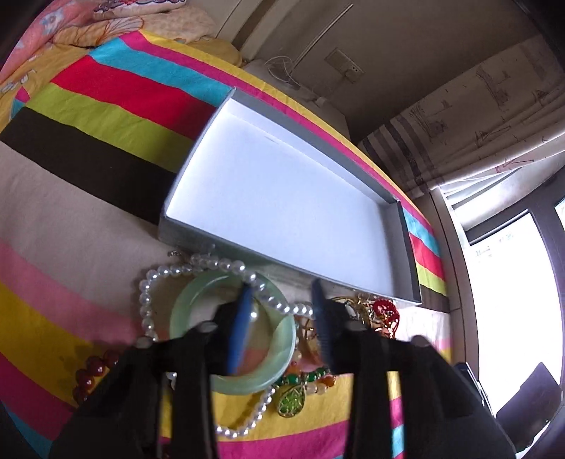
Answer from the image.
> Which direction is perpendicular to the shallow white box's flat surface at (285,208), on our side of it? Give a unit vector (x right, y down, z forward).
[0.57, -0.39, -0.73]
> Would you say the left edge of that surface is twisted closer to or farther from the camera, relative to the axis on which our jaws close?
Closer
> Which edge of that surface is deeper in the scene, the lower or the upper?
Upper
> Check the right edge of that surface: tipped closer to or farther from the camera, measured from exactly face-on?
Farther
